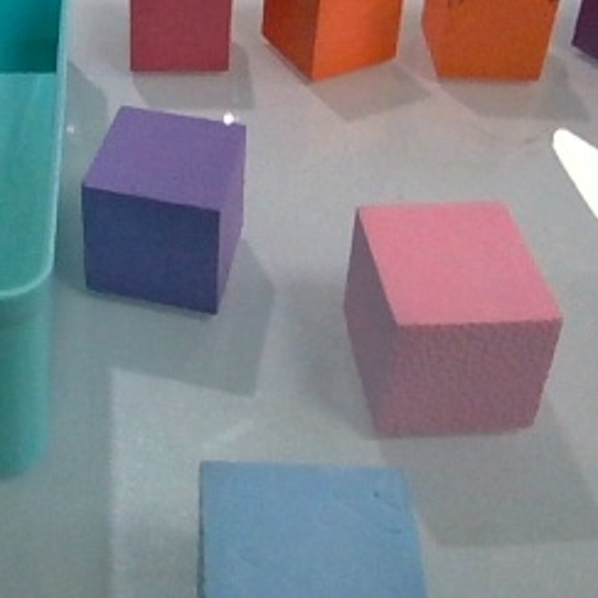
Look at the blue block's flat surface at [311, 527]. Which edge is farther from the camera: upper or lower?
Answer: The upper edge
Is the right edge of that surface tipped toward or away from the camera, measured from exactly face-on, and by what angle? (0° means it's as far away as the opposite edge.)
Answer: 6 deg away from the camera
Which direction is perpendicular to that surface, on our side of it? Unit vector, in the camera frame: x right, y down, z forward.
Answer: x=0.08, y=-0.70, z=-0.71
